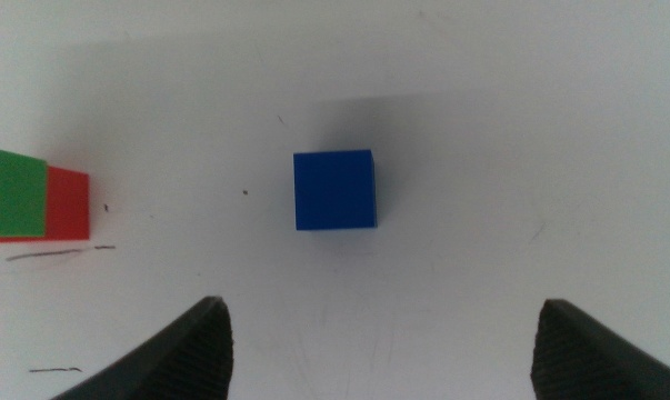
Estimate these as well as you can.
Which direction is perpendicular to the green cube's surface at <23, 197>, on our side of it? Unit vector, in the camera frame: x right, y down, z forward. (0.98, -0.12, -0.13)
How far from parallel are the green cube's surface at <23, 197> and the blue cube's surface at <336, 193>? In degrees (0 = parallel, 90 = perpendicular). 88 degrees
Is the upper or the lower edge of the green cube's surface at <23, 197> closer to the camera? the lower edge
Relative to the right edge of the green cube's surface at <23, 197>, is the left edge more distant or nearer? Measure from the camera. nearer
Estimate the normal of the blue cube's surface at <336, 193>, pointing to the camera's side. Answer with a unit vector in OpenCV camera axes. (-0.11, -0.05, -0.99)
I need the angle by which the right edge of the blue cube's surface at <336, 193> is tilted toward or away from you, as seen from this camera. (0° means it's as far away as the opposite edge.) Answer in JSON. {"direction": "toward", "degrees": 6}
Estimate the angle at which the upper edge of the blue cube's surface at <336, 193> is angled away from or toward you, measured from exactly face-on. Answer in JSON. {"direction": "away", "degrees": 4}
